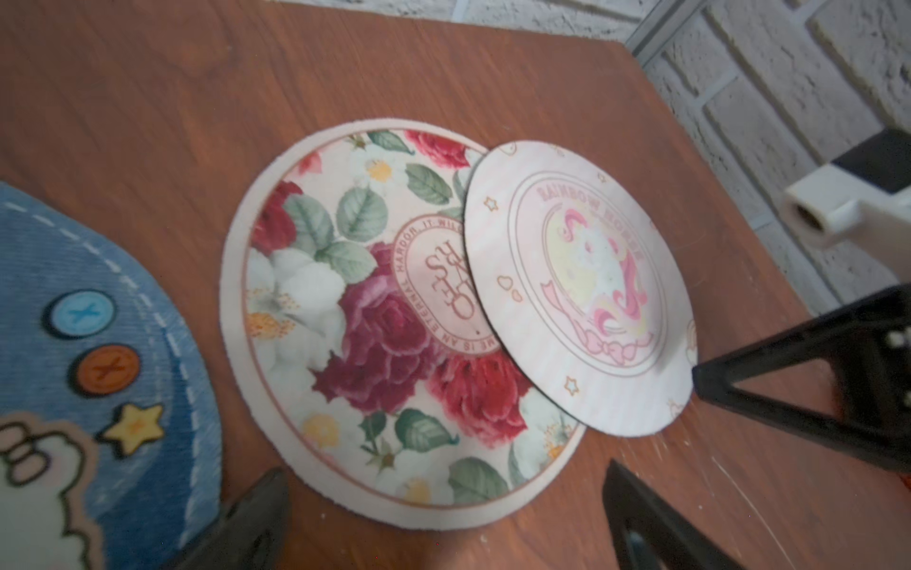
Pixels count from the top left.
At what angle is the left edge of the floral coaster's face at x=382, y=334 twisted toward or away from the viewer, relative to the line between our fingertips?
24 deg toward.
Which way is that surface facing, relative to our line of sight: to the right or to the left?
Right.
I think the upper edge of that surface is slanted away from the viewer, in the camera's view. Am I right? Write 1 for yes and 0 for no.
1
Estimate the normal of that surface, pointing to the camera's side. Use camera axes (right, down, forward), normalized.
[0.42, -0.39, -0.82]
